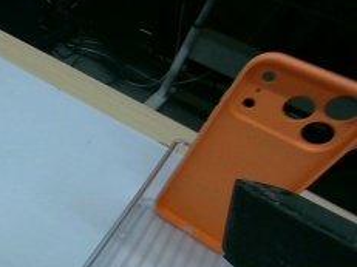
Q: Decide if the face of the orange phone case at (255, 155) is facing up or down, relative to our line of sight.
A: down
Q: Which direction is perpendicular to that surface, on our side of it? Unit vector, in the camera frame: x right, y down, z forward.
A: x=-0.27, y=0.35, z=-0.90
